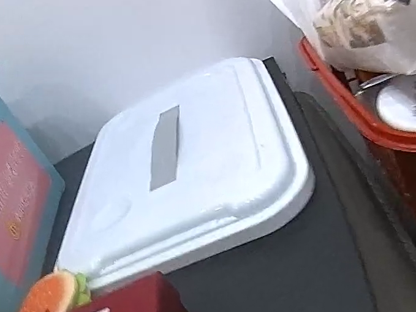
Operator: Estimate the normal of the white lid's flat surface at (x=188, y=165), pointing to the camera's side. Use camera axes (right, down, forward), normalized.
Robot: [-0.46, -0.76, -0.46]
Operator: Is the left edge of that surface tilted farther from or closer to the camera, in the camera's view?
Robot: Farther from the camera.
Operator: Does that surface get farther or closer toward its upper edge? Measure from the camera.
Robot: Farther.
